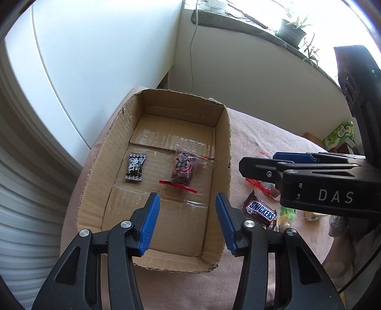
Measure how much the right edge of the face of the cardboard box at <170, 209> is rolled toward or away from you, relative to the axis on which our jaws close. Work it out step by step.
Normal (right, down, forward): [0.16, -0.48, -0.86]
Line between the fingertips: [1.00, 0.01, 0.03]
Result: away by 8 degrees
